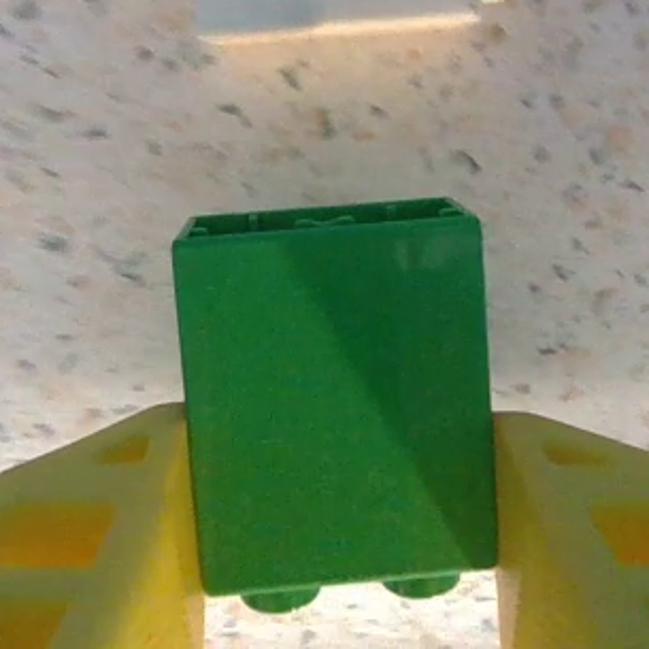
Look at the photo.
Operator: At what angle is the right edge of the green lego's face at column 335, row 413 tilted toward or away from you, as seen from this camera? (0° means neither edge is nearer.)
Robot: 4° away
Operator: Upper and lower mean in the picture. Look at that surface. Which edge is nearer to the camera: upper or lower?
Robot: Upper
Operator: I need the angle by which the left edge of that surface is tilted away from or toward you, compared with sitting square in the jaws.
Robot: 4° toward
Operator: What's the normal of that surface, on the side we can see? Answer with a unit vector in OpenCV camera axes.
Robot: (0.05, 0.26, -0.96)
